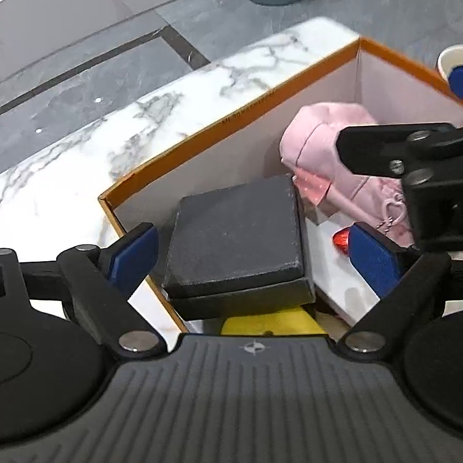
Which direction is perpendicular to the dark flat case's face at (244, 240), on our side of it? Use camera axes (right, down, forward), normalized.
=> x=-0.29, y=-0.64, z=-0.71
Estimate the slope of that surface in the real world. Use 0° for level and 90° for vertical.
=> 15°.
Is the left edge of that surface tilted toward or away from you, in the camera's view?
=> Away from me.
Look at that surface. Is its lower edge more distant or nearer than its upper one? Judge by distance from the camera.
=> Nearer.
